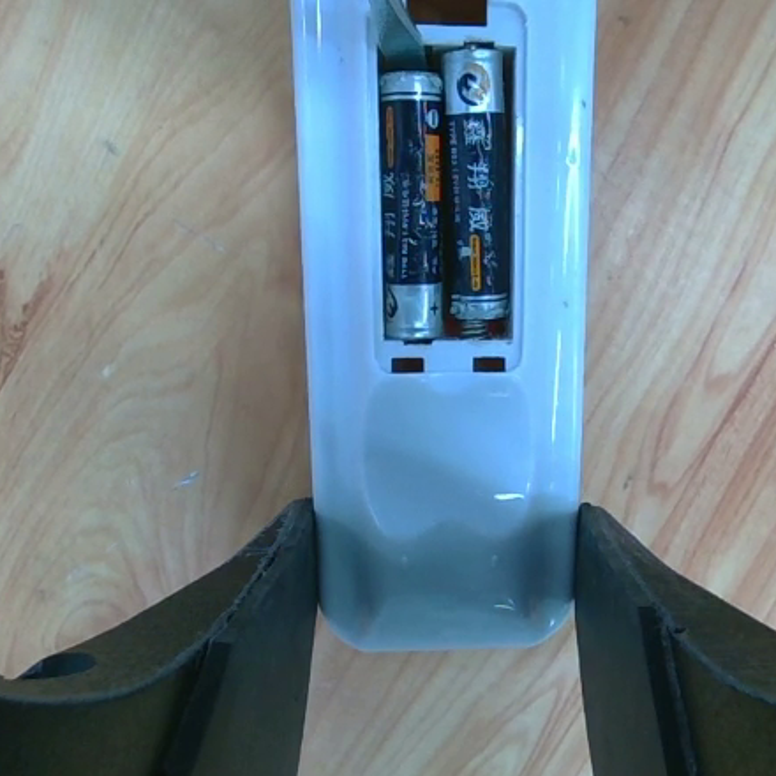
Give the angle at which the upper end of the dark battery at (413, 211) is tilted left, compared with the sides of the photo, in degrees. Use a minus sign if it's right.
1
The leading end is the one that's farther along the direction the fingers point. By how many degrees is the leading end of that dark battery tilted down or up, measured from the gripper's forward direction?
up by 51°
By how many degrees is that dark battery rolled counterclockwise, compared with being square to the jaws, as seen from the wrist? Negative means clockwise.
2
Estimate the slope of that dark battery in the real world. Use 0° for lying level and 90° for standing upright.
1°
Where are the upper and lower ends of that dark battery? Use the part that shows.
(410, 71) and (416, 339)
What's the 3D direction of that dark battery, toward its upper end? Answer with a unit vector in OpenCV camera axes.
(-0.03, -0.99, -0.15)
